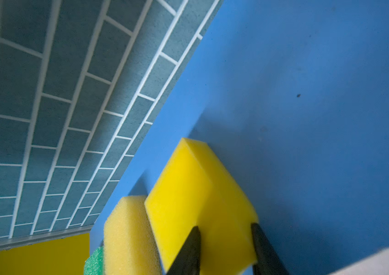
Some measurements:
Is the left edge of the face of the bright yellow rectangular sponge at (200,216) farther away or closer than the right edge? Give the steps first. Normal (right, down, forward): [-0.72, -0.19, -0.67]
Result: farther away
